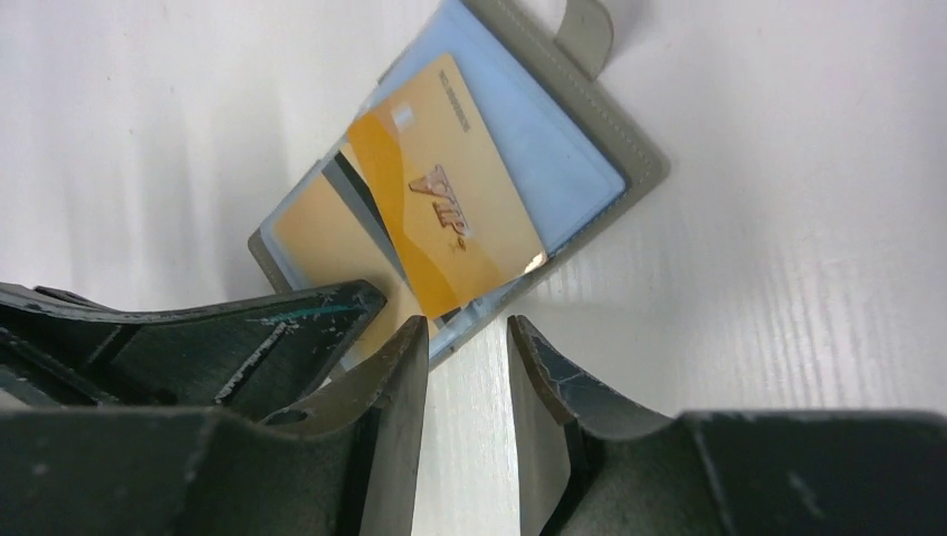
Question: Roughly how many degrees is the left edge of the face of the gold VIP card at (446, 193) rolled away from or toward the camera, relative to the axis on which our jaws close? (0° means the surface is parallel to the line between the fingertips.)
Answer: away from the camera by 26°

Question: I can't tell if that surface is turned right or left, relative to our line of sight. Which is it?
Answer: left

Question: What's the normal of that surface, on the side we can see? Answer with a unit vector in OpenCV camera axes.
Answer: x=-0.43, y=0.05, z=-0.90

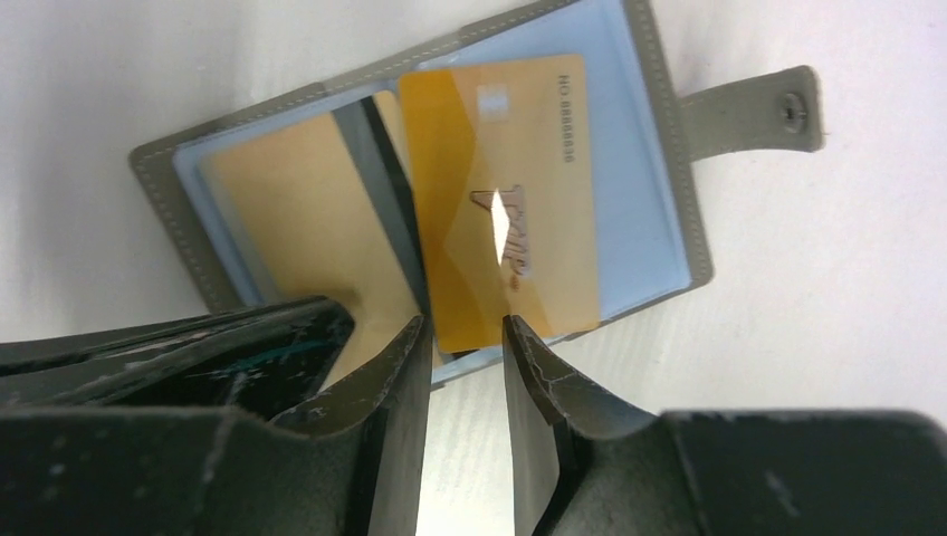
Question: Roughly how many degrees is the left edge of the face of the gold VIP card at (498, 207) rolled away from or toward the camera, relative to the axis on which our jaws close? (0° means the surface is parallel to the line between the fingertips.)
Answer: toward the camera by 7°

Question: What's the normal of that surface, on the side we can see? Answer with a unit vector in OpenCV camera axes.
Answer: x=0.13, y=0.24, z=-0.96

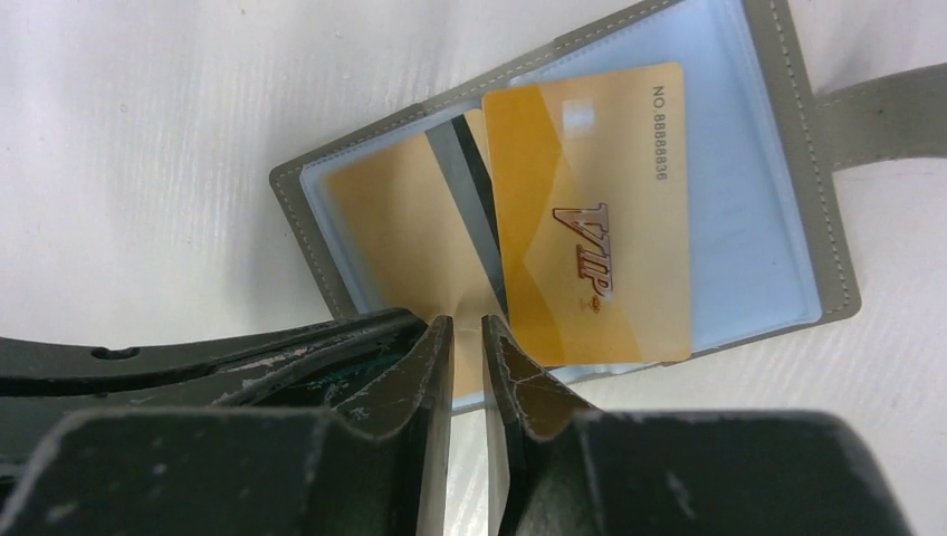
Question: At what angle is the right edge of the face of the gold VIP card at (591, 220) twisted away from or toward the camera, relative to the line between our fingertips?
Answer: toward the camera by 11°

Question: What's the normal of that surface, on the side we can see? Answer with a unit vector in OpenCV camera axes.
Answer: x=-0.19, y=0.26, z=-0.94

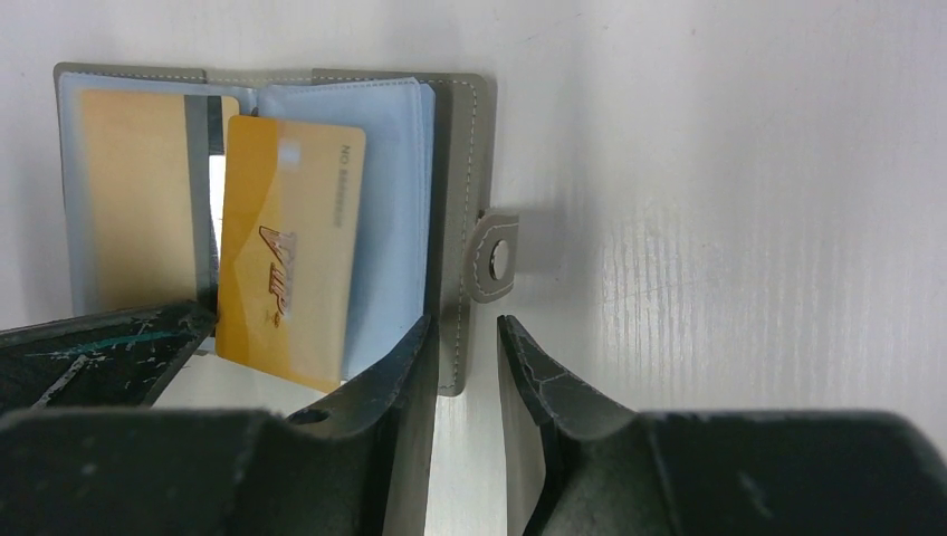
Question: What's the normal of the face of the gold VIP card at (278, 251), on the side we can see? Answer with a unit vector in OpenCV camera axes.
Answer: x=-0.29, y=0.12, z=-0.95

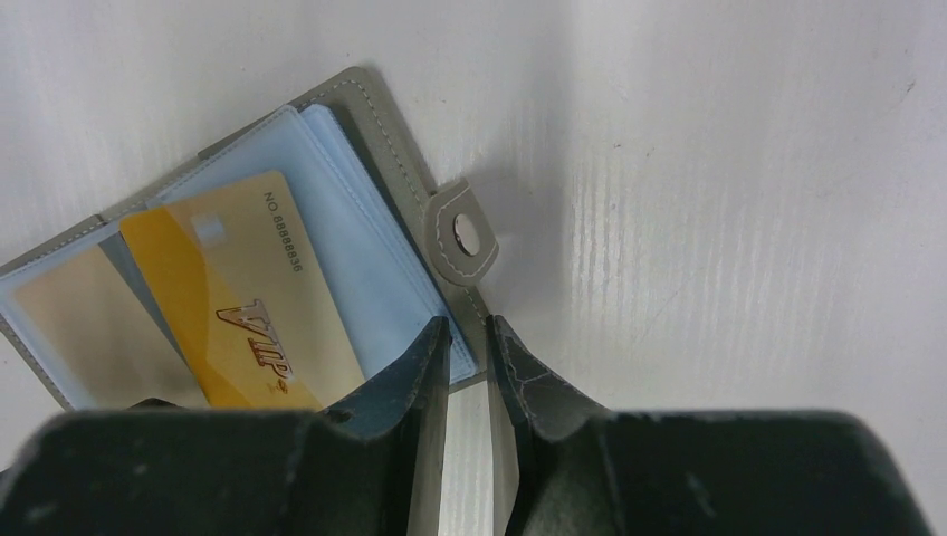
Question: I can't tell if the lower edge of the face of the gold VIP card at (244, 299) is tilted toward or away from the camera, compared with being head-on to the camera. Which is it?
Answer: away from the camera

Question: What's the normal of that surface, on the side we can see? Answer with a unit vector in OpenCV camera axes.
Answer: x=-0.05, y=0.29, z=-0.96

